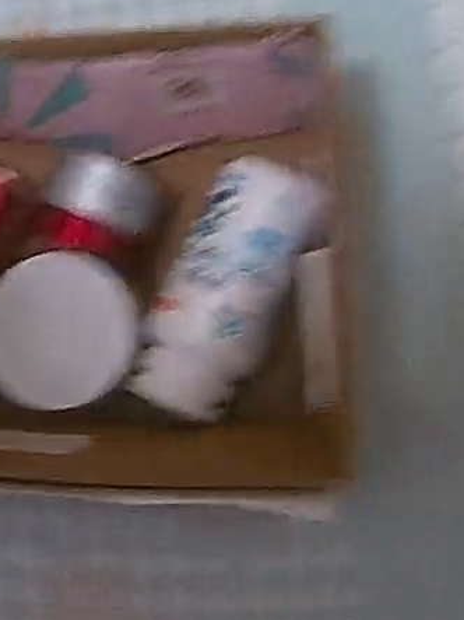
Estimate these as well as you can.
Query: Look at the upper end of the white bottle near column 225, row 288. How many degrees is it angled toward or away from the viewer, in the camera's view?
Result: 1° toward the viewer
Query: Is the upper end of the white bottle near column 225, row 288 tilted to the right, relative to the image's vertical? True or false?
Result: True
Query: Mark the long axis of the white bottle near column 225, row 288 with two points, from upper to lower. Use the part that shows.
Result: column 280, row 163 and column 169, row 412
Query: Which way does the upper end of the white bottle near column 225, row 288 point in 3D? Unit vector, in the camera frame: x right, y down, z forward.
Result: (0.40, -0.91, -0.04)
